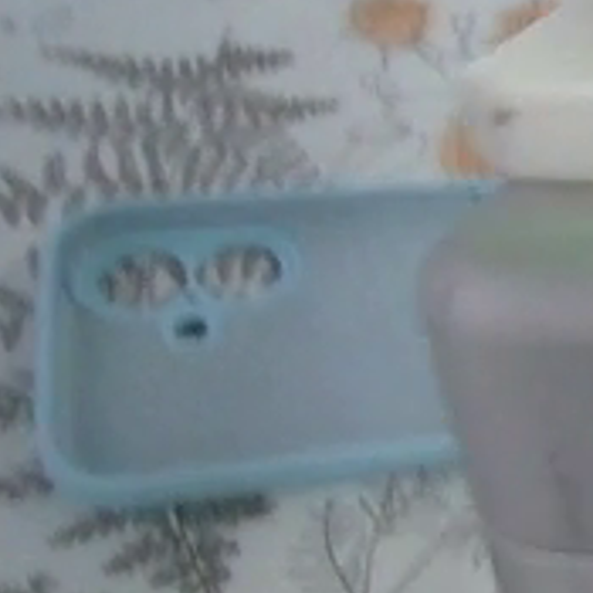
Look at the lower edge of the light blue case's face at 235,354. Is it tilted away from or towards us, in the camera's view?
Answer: towards
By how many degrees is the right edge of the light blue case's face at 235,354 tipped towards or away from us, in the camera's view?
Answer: towards by 12°
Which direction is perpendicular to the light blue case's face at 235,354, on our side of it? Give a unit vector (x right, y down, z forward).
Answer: x=-0.15, y=-0.58, z=-0.80
